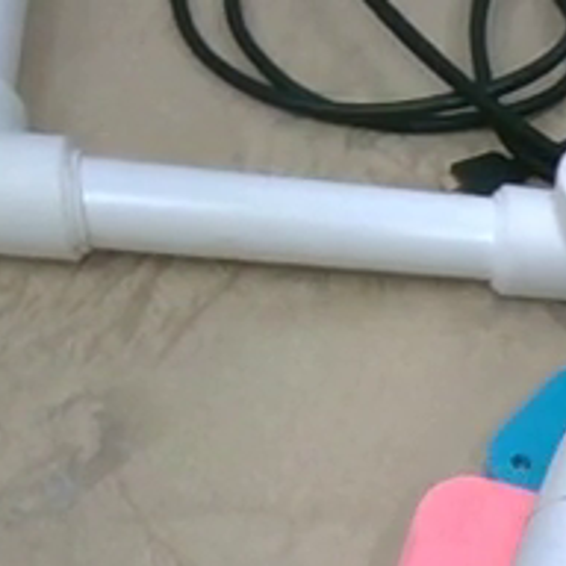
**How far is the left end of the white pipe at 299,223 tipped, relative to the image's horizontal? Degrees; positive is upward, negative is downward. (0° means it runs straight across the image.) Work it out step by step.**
Ends: left 81,202; right 496,242
Result: 5

